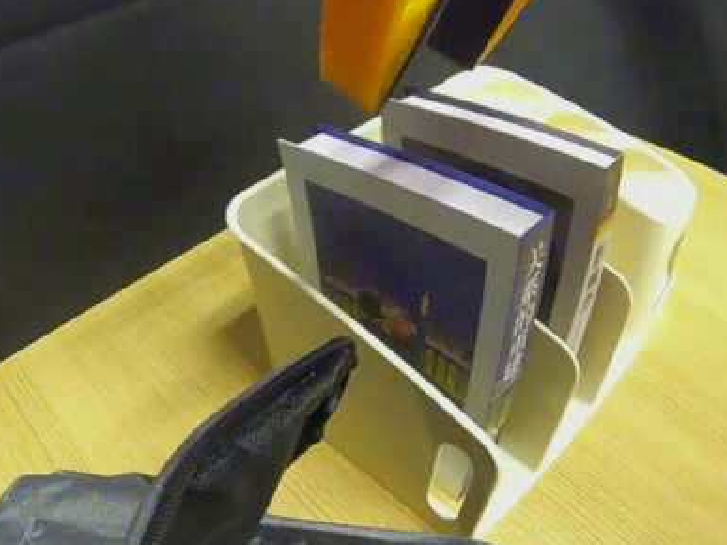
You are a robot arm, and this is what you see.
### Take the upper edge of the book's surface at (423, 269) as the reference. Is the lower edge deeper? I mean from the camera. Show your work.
Normal (right, down, forward): (-0.71, 0.44, -0.55)
Result: yes

